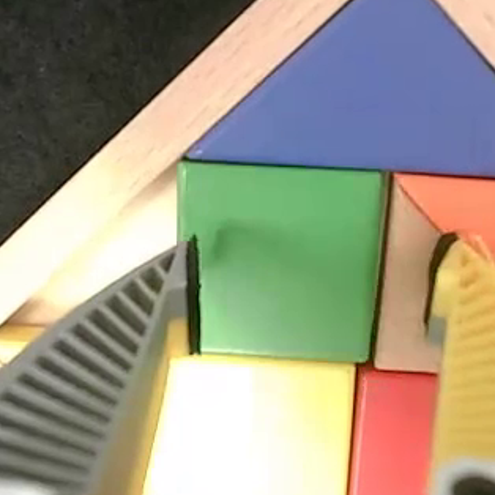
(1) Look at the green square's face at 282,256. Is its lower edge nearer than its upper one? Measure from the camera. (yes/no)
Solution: no
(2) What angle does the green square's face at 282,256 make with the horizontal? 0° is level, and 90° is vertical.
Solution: 2 degrees
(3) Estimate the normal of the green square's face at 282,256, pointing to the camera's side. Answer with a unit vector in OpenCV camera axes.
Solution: [-0.04, 0.33, -0.94]
